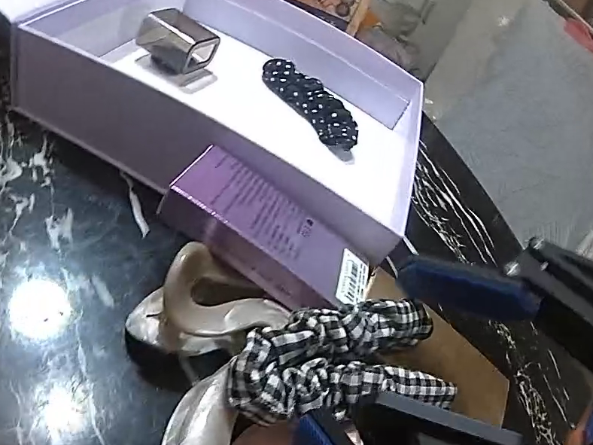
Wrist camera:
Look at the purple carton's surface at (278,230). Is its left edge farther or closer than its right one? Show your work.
Normal (right, down, forward): x=0.55, y=-0.68, z=-0.48
Result: closer

